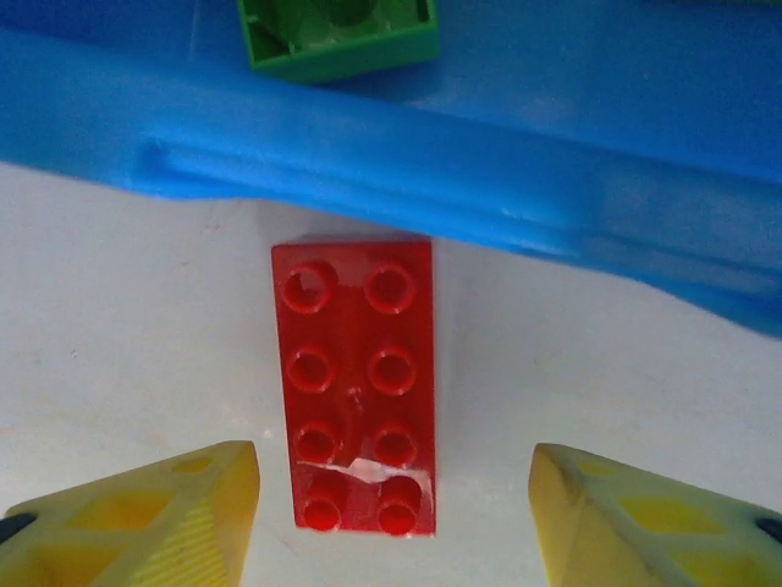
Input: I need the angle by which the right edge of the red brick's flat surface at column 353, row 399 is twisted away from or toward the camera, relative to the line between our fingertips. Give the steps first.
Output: Normal (right, down, forward): (-0.03, 0.19, -0.98)
Line between the fingertips: (1.00, 0.01, 0.00)
Result: Toward by 2 degrees
